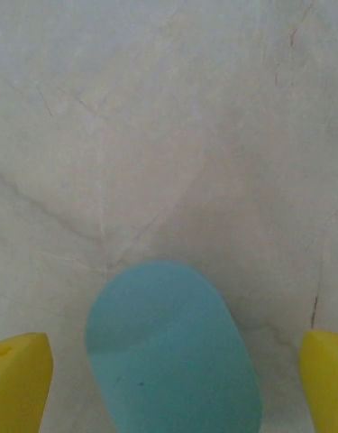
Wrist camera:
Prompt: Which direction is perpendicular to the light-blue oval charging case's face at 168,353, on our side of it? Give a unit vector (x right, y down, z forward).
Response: x=-0.10, y=-0.05, z=-0.99

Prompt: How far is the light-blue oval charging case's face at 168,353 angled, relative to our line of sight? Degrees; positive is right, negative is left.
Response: -6

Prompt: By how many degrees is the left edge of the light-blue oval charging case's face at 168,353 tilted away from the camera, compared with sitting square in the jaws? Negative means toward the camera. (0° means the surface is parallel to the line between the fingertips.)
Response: 5

